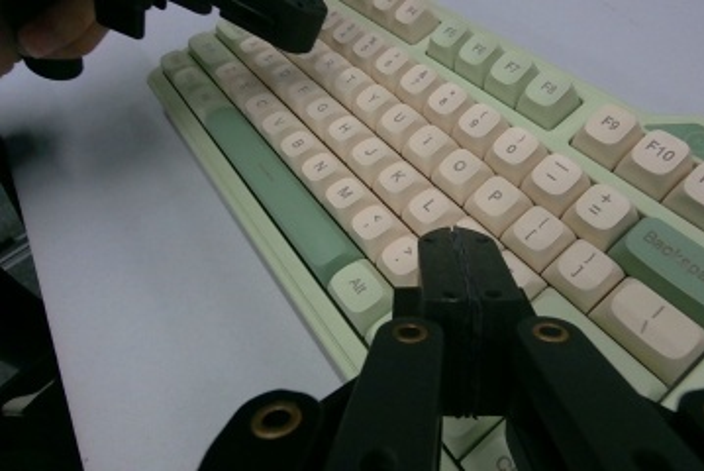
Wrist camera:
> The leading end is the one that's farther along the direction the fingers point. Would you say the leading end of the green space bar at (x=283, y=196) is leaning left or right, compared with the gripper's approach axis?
Left.
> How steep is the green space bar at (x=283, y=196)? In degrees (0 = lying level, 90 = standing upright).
1°.
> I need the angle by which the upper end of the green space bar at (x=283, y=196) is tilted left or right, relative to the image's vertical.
38° left.
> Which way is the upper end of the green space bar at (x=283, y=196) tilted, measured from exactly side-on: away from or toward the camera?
Away.
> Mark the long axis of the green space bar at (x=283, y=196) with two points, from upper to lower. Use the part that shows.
(x=216, y=111) and (x=343, y=272)
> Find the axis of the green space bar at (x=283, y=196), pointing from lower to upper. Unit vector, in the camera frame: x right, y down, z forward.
x=-0.53, y=-0.62, z=0.58
